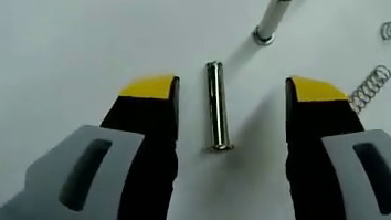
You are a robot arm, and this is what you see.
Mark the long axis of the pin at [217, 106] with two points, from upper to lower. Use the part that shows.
[214, 61] and [221, 151]
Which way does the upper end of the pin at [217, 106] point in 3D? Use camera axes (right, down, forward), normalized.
[-0.02, -0.98, 0.20]
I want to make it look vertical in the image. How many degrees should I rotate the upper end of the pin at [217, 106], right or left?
Turn it 5° right.
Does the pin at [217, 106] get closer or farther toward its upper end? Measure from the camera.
Farther.
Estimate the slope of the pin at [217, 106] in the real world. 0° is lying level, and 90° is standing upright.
5°.
